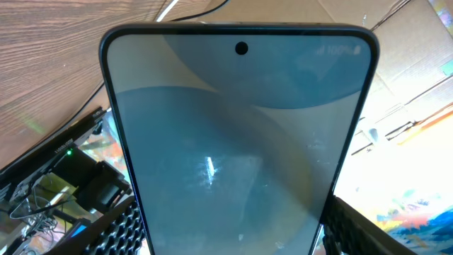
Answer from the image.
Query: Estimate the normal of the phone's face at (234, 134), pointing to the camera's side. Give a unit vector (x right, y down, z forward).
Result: x=0.02, y=0.44, z=-0.90
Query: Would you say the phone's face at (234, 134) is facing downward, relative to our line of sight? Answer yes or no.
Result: yes
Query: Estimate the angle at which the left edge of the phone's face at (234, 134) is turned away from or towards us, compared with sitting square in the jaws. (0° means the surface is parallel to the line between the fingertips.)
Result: 1° towards us
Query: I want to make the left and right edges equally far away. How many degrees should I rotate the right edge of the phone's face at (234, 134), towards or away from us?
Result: turn it 3° towards us
